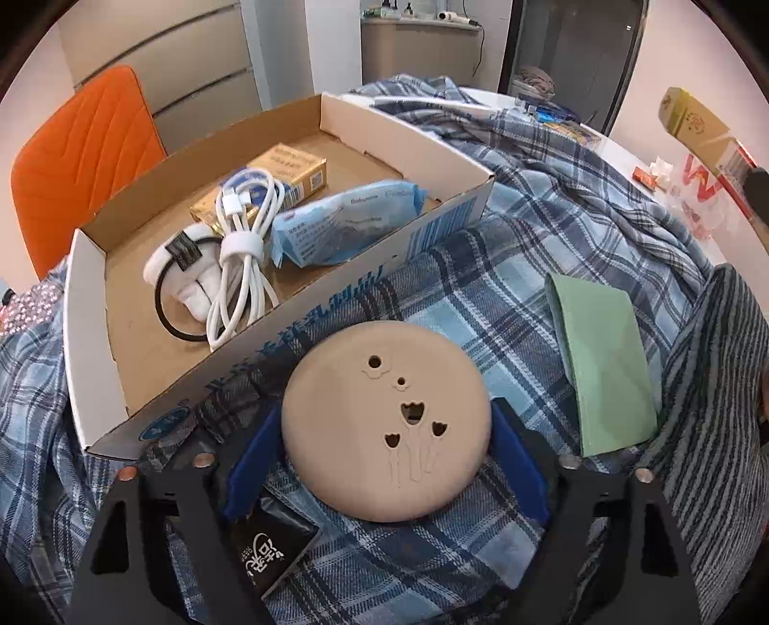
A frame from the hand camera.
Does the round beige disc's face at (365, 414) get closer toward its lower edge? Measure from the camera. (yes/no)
yes

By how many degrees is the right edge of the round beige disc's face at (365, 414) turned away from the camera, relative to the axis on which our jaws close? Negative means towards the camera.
-1

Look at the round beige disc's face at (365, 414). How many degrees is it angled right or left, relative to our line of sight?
left by 4°

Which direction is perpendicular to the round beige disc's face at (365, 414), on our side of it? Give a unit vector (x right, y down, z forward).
(-0.01, -0.53, -0.85)

